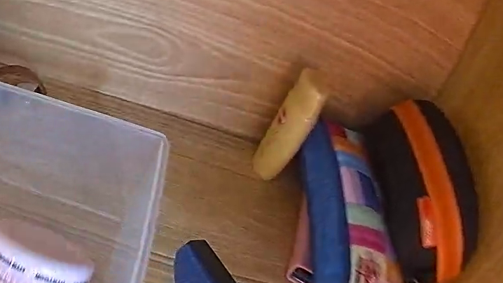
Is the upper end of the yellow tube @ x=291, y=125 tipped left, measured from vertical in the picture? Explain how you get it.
Ends: upper x=319, y=72; lower x=260, y=176
Result: No
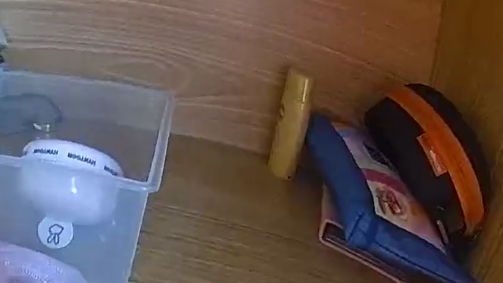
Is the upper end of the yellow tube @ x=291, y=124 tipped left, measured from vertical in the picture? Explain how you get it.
Ends: upper x=302, y=71; lower x=278, y=177
Result: No
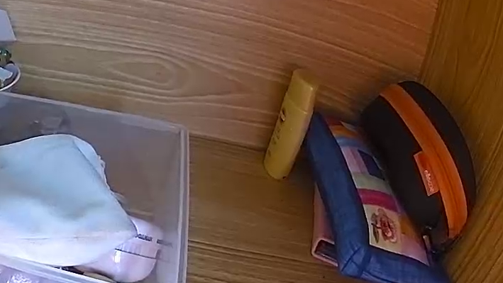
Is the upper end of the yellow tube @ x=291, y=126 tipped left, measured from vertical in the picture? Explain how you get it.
Ends: upper x=308, y=73; lower x=272, y=178
Result: No
